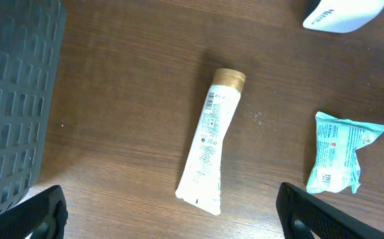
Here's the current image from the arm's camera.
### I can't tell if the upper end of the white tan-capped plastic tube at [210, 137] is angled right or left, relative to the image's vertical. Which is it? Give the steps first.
Ends: upper [228, 69]; lower [191, 207]
Result: right

